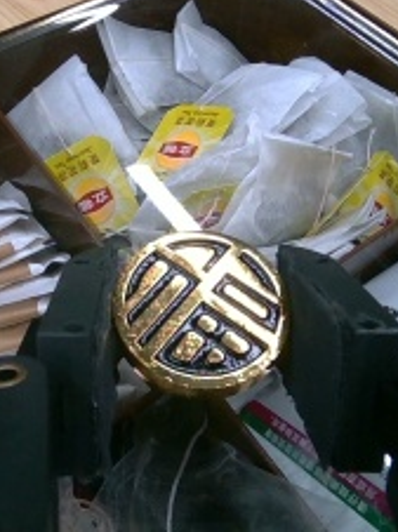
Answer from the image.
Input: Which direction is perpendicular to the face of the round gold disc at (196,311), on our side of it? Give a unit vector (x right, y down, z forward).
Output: (0.01, -0.54, -0.84)
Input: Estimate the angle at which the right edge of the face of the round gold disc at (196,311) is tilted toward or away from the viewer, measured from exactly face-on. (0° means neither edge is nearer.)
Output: away from the viewer by 1 degree
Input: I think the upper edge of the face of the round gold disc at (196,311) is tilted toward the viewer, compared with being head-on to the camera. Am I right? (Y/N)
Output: N
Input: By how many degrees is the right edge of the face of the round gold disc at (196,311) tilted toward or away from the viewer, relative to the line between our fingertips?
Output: toward the viewer by 4 degrees
